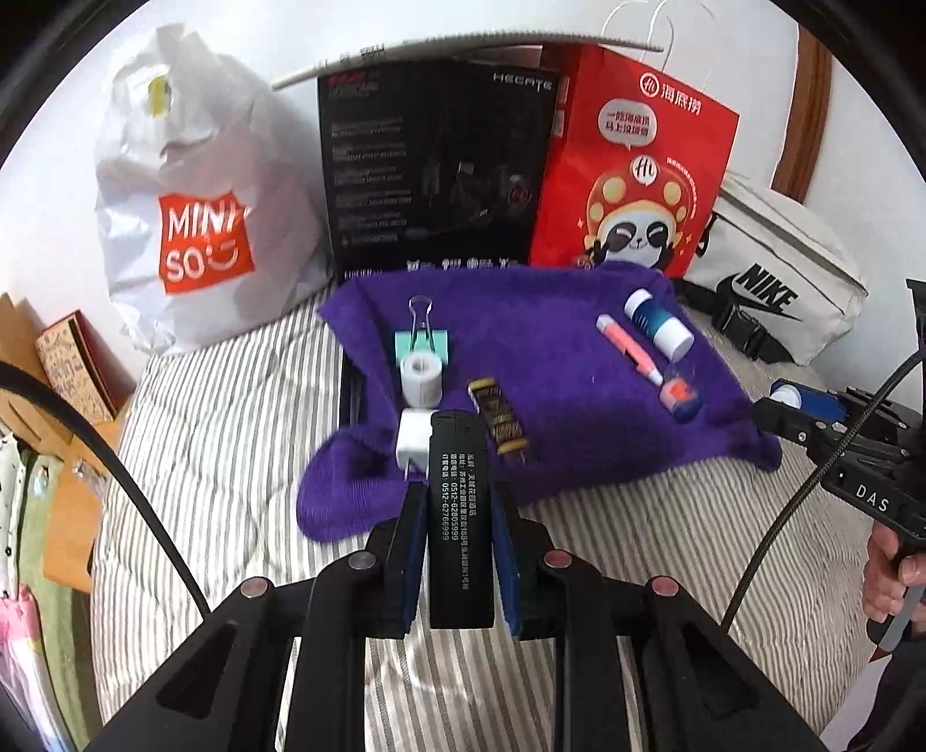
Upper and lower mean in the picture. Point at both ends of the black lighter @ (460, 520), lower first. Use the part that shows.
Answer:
(460, 629) and (460, 410)
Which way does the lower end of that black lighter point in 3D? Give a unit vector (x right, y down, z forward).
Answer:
(0.01, 0.83, -0.56)
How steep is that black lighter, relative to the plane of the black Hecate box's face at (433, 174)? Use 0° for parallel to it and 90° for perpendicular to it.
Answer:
76°
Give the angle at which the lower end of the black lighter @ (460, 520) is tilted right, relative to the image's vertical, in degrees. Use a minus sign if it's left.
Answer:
0
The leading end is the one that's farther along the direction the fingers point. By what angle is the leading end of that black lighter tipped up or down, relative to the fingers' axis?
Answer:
44° up
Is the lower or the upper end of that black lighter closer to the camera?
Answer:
lower
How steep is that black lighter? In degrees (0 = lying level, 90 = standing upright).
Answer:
8°
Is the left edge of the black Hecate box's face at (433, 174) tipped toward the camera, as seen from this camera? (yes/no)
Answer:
yes
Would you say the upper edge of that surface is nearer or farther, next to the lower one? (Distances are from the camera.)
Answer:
nearer
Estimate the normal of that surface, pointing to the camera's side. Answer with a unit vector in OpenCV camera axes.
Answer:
(0.21, 0.72, -0.66)
